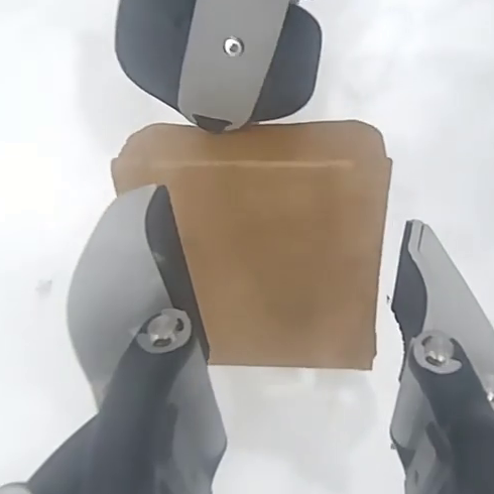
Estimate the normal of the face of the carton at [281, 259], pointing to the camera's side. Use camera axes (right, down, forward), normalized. (-0.12, 0.55, -0.82)
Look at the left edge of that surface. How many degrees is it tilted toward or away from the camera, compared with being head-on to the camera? 4° away
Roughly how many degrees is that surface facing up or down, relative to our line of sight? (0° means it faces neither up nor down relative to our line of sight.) 35° down
